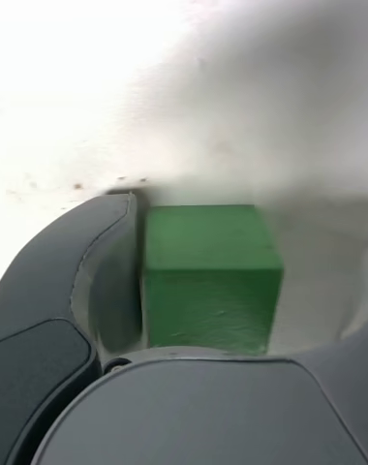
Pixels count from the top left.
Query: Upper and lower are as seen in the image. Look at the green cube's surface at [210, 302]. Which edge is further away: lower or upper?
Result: Lower
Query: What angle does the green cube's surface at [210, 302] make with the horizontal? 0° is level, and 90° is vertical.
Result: 6°
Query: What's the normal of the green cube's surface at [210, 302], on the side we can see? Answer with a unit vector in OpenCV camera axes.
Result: [0.05, 0.42, -0.91]
